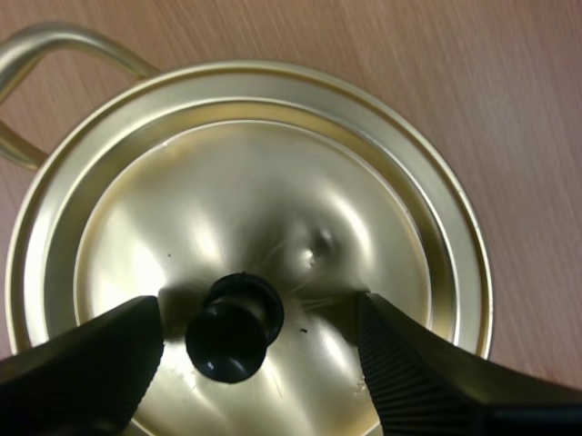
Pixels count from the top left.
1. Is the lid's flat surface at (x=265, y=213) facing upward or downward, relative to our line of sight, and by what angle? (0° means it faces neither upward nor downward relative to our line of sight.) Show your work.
Normal (right, down, forward): (-0.09, 0.13, -0.99)
Result: Downward by 7°.
